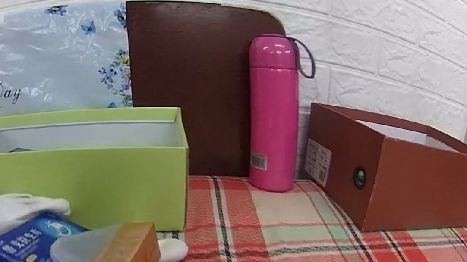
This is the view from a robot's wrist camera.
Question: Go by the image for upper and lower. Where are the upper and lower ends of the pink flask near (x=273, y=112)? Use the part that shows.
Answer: (x=270, y=34) and (x=270, y=191)

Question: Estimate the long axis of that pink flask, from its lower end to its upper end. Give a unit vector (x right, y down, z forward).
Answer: [0.01, -0.99, -0.16]

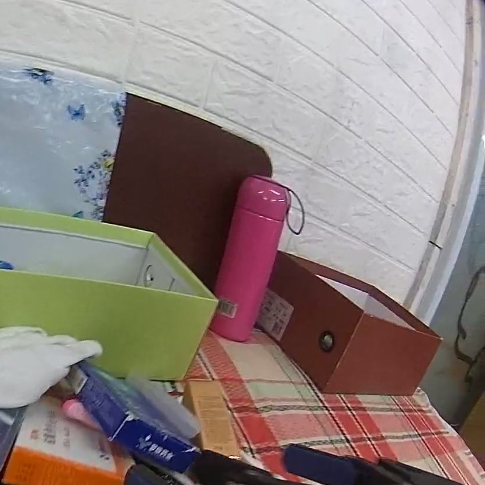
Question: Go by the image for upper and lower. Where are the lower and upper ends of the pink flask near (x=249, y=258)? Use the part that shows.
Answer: (x=226, y=338) and (x=267, y=178)

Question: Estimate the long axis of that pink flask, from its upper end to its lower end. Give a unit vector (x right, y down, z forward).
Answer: [-0.27, 0.96, 0.11]

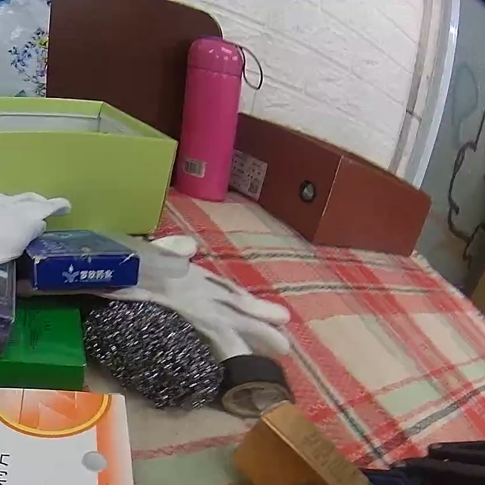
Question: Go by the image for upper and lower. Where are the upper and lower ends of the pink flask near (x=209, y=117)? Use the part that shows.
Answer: (x=213, y=36) and (x=201, y=199)

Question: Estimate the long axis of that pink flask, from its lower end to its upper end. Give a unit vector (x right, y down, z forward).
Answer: [0.21, -0.93, -0.30]

